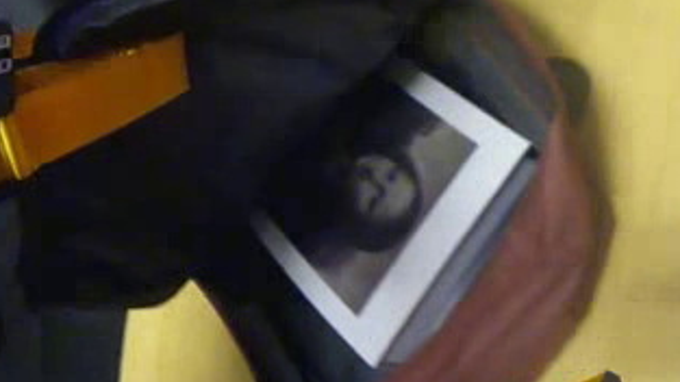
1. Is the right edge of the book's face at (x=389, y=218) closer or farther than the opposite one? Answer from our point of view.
Closer
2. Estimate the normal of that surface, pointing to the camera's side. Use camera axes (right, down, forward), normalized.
x=-0.69, y=-0.16, z=-0.71
